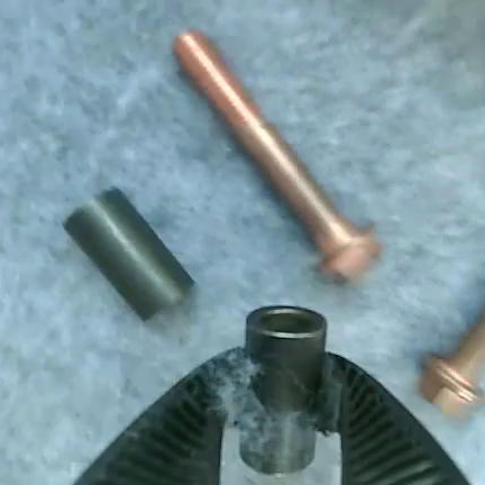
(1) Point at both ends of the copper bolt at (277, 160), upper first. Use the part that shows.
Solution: (181, 33) and (362, 272)
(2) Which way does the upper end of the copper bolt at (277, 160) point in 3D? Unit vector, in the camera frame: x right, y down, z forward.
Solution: [-0.60, -0.79, 0.08]
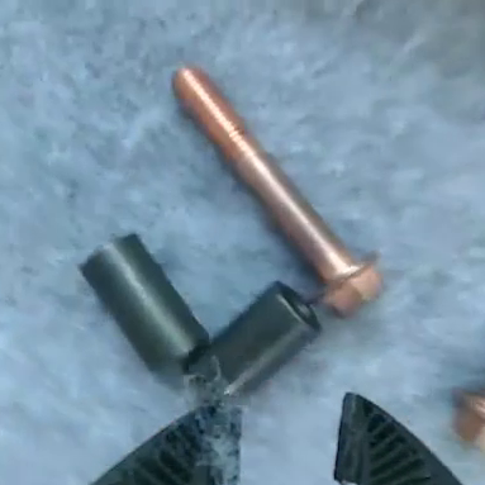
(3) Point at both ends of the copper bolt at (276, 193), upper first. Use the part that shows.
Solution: (179, 70) and (364, 305)
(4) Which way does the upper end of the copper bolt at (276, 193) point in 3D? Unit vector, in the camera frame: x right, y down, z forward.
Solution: [-0.59, -0.77, 0.24]
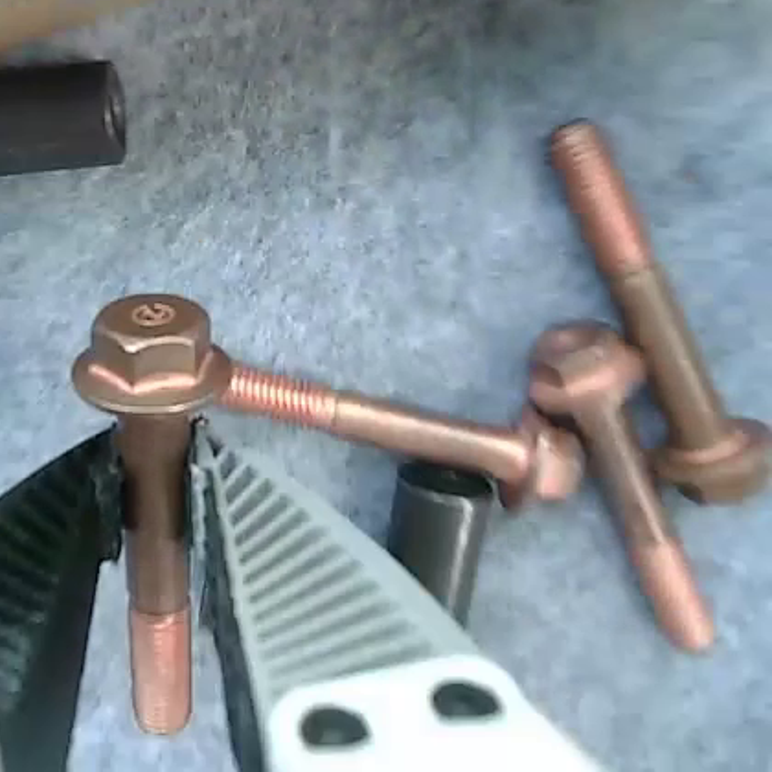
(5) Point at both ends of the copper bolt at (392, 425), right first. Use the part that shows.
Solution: (580, 476) and (225, 381)
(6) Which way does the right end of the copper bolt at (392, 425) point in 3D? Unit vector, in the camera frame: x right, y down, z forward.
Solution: [0.96, 0.25, 0.14]
